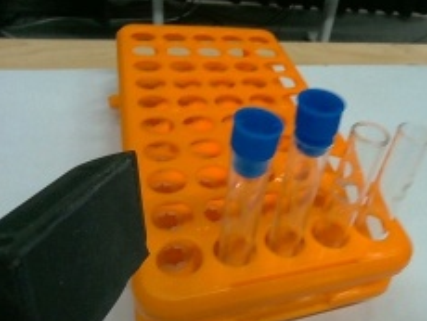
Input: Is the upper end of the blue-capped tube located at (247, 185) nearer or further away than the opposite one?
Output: nearer
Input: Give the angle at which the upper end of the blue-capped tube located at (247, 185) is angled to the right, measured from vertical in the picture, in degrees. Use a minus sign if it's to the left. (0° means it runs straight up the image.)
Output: 10
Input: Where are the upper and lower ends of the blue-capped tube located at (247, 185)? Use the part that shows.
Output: (260, 108) and (233, 265)
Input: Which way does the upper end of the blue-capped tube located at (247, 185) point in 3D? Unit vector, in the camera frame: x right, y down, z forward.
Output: (0.05, -0.70, -0.71)
